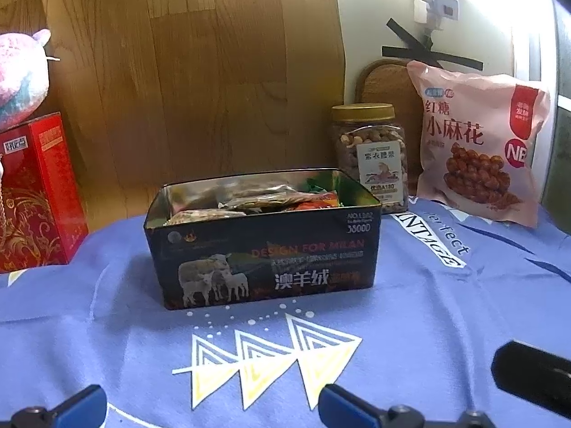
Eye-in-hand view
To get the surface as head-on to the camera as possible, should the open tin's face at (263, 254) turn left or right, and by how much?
turn it 9° left
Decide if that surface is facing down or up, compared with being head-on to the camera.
down
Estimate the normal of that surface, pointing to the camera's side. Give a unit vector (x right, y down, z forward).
(0.20, 0.36, -0.91)
